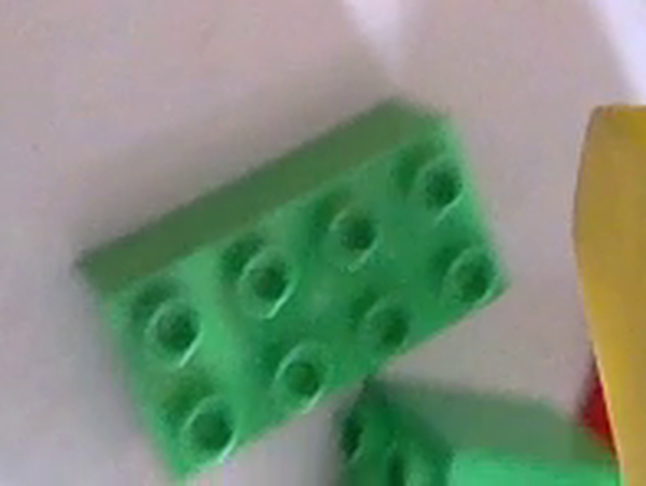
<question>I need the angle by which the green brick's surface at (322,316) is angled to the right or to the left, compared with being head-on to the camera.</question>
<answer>To the right by 22 degrees.</answer>
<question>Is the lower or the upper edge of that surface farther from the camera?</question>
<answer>The lower edge.</answer>
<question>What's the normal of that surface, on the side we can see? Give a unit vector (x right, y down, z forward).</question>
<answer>[0.37, 0.22, -0.90]</answer>
